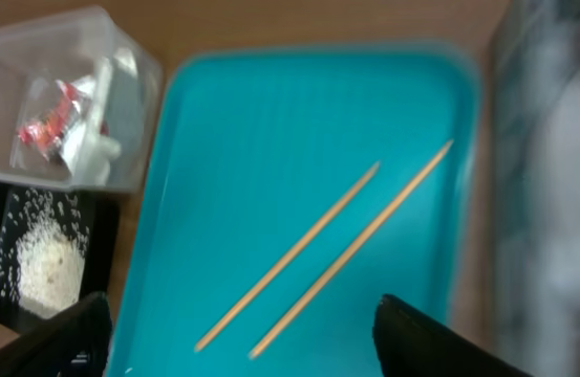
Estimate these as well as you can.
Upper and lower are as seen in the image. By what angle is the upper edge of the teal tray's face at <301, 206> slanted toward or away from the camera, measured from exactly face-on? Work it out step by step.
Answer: Normal (right, down, forward): x=-0.33, y=-0.15, z=-0.93
Result: away from the camera by 6°
